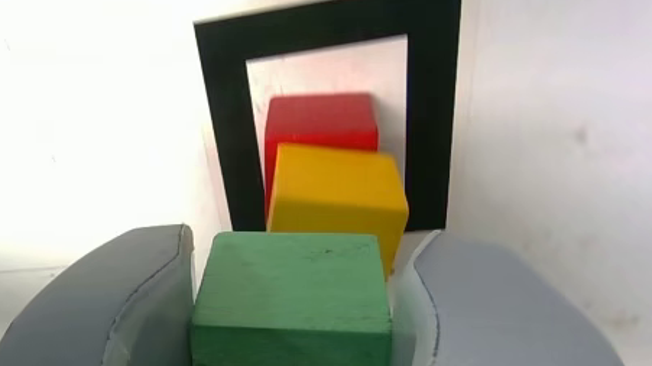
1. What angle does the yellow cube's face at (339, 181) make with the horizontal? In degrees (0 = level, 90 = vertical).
89 deg
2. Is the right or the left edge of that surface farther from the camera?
right
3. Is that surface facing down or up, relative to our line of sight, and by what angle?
up by 62 deg
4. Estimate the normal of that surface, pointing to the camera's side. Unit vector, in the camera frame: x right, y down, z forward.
x=0.16, y=-0.87, z=-0.48
